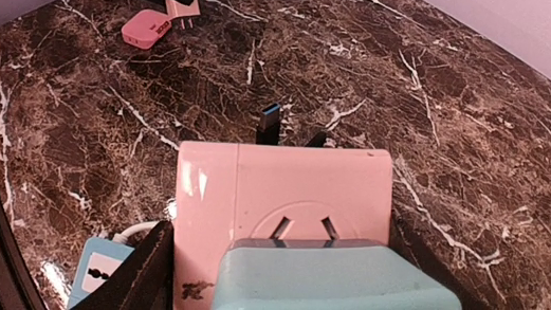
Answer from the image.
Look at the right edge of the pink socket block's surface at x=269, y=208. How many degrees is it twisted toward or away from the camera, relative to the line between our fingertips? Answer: 9 degrees away
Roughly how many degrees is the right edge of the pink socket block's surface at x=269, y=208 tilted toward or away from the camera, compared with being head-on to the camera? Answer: 6 degrees away
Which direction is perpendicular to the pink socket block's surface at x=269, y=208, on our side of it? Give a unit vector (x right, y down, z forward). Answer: [0.13, -0.02, -0.99]
